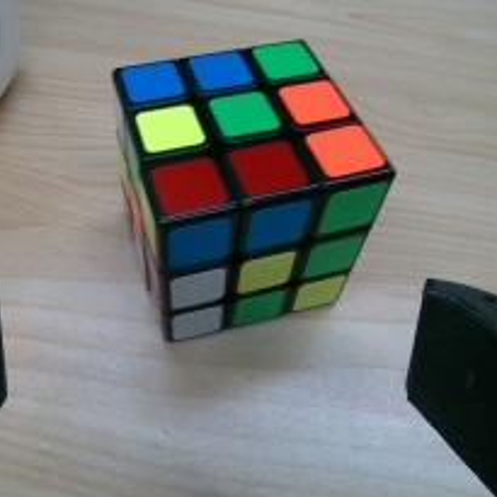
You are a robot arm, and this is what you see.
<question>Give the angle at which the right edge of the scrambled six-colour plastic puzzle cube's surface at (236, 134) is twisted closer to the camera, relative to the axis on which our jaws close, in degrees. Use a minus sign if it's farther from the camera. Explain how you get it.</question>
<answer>Normal (right, down, forward): x=0.12, y=-0.60, z=-0.79
Line between the fingertips: x=0.99, y=0.01, z=0.16
Result: 1</answer>
